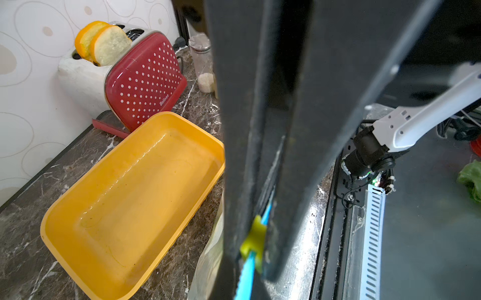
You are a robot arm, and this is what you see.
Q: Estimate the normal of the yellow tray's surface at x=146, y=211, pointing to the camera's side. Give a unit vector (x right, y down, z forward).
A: x=0.06, y=-0.50, z=-0.87
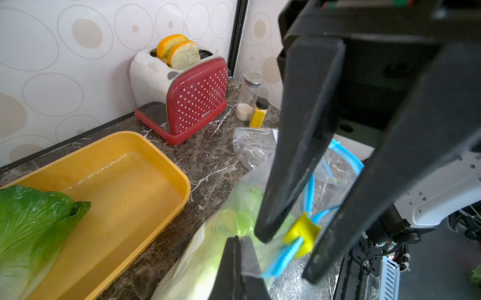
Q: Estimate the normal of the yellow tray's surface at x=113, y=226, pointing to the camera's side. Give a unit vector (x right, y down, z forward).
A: x=0.23, y=-0.61, z=-0.76
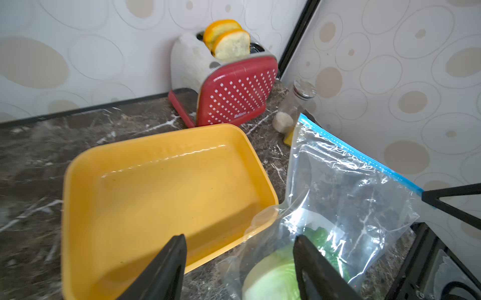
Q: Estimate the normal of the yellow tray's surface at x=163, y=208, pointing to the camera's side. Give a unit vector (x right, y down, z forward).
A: x=0.28, y=-0.52, z=-0.81
